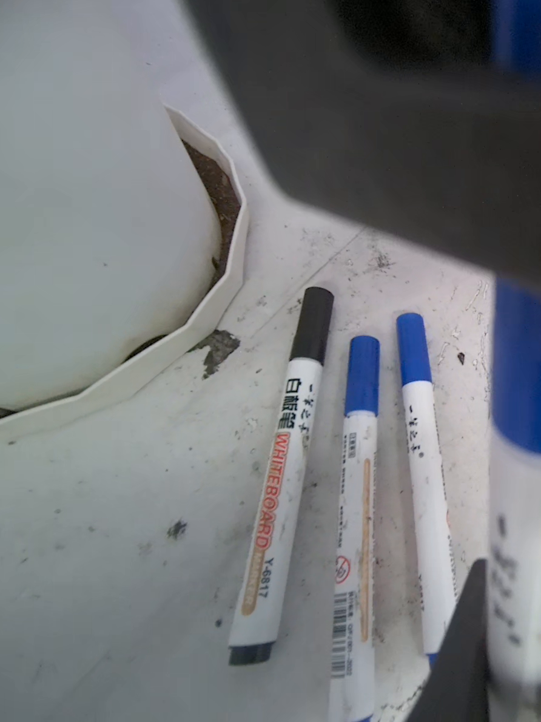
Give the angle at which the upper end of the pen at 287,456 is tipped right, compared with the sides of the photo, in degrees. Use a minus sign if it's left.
11
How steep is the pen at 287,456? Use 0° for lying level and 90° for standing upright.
1°
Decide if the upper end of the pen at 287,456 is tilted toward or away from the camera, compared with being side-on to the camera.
away from the camera
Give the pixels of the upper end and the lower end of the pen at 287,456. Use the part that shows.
321,288 and 245,664
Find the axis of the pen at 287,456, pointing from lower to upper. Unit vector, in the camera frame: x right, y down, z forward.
x=0.20, y=-0.90, z=0.38
